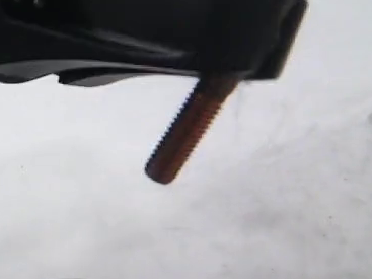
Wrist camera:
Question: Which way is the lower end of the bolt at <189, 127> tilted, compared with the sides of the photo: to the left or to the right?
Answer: left

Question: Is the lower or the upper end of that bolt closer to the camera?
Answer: the upper end

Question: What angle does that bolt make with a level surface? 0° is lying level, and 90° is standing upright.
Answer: 44 deg

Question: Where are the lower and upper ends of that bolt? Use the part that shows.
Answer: <155, 180> and <226, 69>

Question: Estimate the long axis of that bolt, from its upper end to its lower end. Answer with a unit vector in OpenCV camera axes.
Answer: [-0.50, 0.81, 0.29]

